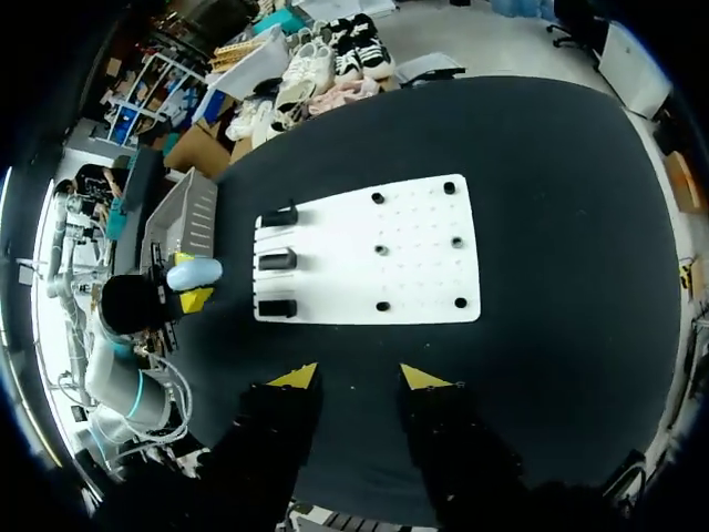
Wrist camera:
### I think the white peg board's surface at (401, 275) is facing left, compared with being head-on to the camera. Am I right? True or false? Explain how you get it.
Normal (right, down, forward): [-0.41, -0.11, -0.90]
Result: true

